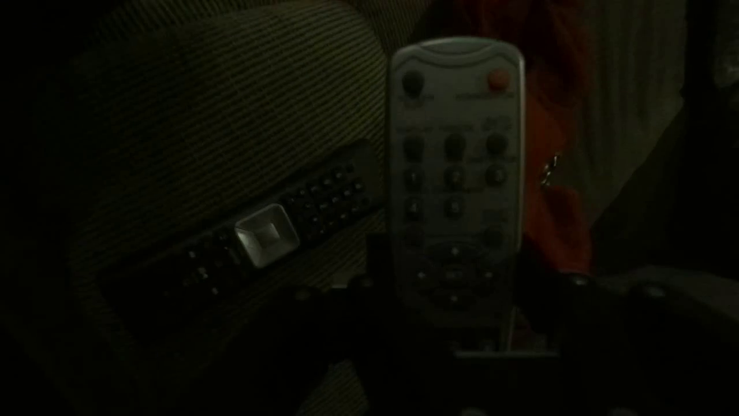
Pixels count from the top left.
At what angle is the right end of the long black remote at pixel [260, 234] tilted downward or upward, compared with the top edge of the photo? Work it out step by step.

Ends: right [381, 164]; left [117, 316]
Result: Up by 30°

